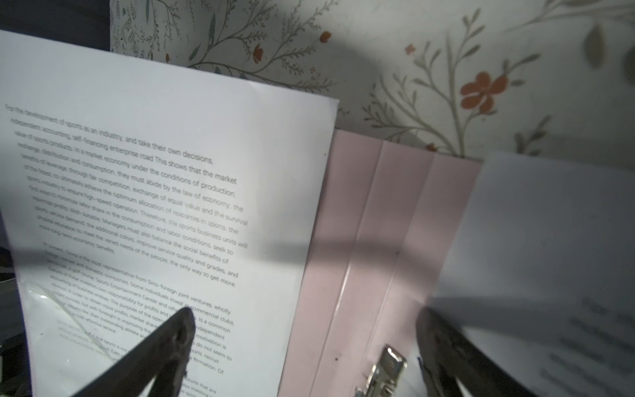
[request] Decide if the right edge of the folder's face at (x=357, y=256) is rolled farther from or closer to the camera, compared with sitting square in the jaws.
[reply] Closer.
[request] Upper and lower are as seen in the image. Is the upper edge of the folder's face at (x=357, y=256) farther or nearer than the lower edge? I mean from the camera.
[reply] Nearer.
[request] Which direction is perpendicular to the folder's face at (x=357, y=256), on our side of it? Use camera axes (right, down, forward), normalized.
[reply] [-0.19, 0.23, -0.95]
